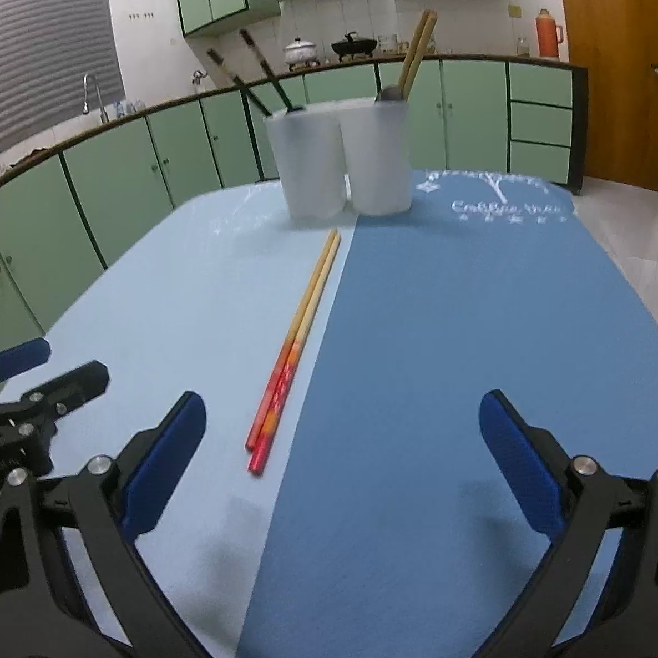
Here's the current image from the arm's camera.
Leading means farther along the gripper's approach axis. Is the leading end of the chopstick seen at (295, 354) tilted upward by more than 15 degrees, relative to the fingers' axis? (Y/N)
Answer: Y
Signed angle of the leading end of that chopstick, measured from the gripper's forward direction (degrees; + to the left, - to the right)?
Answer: -10
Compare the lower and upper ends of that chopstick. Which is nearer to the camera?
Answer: lower
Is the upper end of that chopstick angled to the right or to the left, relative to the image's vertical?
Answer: right
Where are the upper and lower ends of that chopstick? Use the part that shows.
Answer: (339, 233) and (253, 474)
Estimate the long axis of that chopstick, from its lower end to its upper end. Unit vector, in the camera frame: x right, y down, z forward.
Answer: x=0.19, y=-0.67, z=0.72
